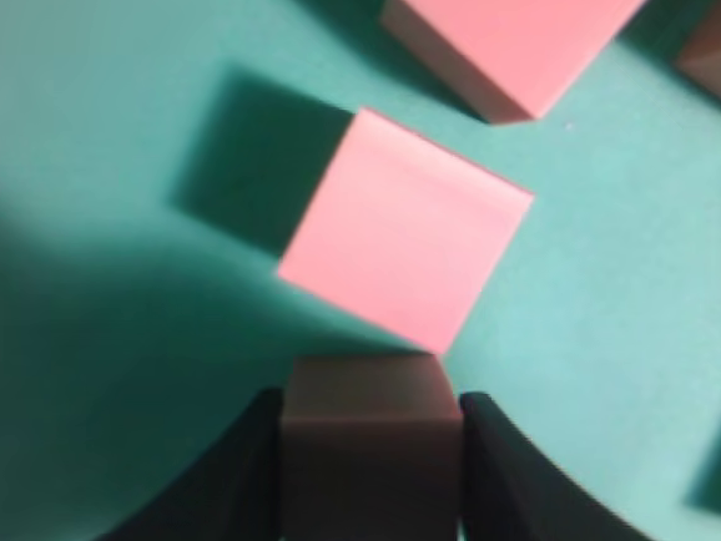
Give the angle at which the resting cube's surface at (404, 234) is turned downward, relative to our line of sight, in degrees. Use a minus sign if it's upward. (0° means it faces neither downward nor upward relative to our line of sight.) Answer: 8
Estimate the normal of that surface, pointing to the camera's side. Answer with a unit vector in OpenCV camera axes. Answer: (0.00, 0.20, -0.98)
